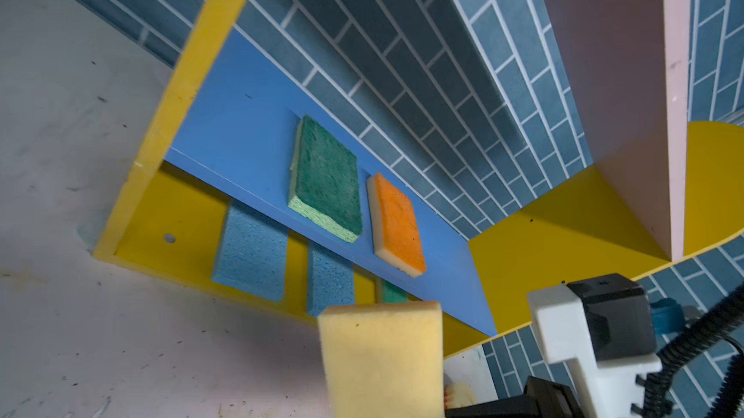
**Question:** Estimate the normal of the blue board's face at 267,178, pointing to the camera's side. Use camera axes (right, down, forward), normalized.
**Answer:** x=0.70, y=-0.55, z=-0.45

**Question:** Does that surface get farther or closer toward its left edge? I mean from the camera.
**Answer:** closer

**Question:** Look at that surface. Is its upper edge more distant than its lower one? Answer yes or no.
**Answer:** yes

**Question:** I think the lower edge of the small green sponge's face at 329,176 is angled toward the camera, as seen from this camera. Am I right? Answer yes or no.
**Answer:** yes

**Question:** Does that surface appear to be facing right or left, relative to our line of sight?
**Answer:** right

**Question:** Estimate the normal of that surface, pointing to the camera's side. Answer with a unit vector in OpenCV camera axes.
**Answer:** x=0.70, y=-0.55, z=-0.46

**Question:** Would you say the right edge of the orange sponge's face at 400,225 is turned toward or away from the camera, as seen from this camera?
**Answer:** away

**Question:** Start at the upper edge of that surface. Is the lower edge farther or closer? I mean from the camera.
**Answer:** closer

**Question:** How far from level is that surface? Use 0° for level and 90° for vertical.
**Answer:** 2°

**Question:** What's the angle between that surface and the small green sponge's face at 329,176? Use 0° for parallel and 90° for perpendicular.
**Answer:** 1°

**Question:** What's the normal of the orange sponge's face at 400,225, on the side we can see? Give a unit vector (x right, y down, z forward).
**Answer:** x=0.69, y=-0.54, z=-0.47

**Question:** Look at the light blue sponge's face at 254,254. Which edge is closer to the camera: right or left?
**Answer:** left

